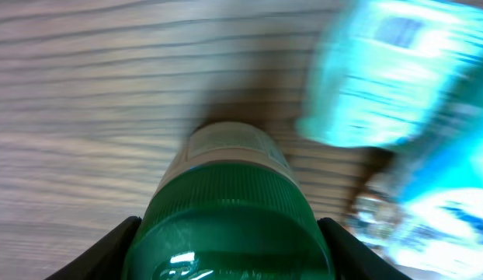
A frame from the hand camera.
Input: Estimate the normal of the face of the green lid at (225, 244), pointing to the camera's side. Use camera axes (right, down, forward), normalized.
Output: x=0.06, y=0.03, z=-1.00
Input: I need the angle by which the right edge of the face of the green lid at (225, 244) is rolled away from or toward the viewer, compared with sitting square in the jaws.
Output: Away by 3°
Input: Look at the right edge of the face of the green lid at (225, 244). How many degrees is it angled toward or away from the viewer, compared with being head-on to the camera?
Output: 0°
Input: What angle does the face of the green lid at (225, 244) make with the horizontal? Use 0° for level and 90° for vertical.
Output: 22°
